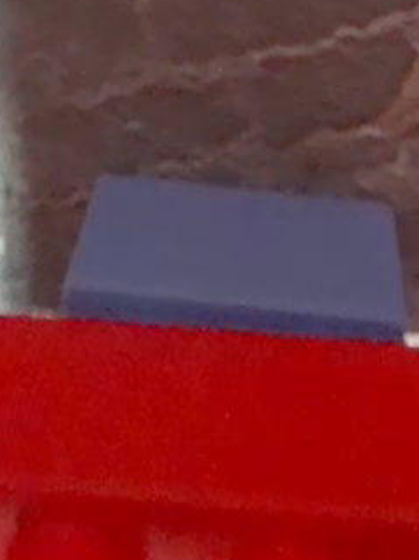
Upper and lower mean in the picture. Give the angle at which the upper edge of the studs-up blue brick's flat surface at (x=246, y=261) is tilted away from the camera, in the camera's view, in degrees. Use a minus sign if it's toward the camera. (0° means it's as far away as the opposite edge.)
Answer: 58
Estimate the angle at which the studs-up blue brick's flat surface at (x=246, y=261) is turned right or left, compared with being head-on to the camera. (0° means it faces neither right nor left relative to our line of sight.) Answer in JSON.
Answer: {"direction": "right", "degrees": 7}
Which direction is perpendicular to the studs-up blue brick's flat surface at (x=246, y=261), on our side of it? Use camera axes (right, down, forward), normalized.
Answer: x=0.05, y=-0.84, z=-0.54
